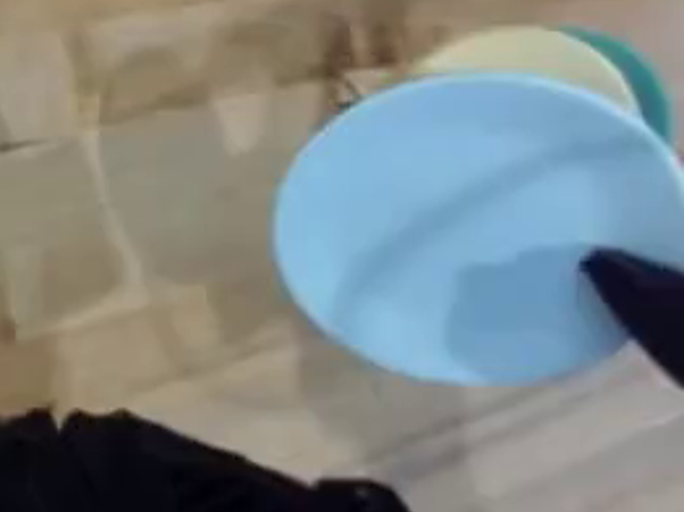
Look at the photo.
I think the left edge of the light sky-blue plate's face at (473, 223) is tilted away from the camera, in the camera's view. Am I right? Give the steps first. Normal (right, down, forward): (-0.21, 0.49, -0.84)
Result: yes
